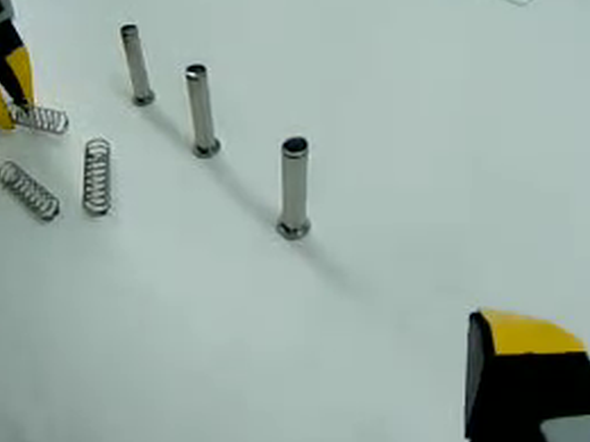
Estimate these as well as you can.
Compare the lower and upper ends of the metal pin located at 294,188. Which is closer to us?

Upper

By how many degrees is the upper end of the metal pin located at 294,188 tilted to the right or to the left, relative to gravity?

Right by 1°

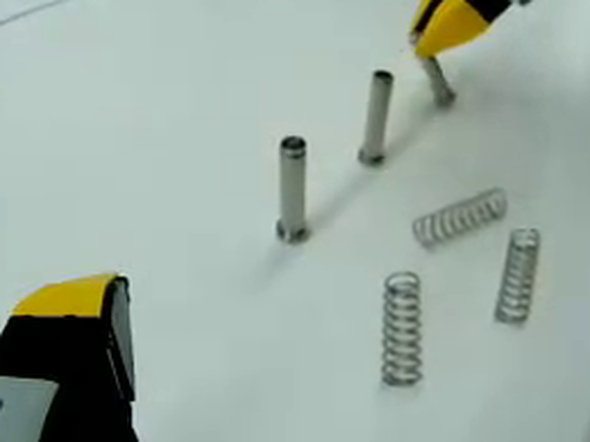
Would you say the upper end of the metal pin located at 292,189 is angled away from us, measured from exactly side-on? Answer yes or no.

No

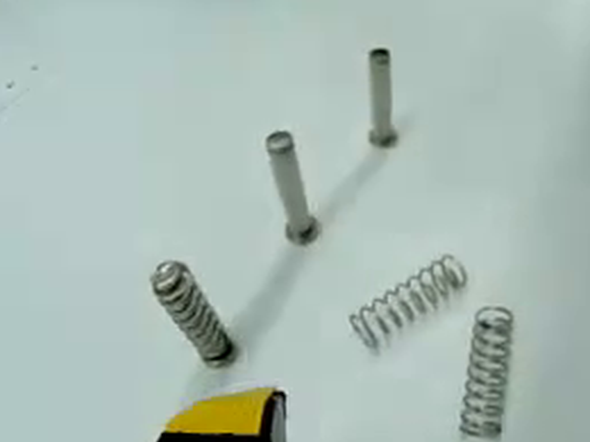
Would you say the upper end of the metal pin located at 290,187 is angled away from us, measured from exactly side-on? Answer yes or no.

No

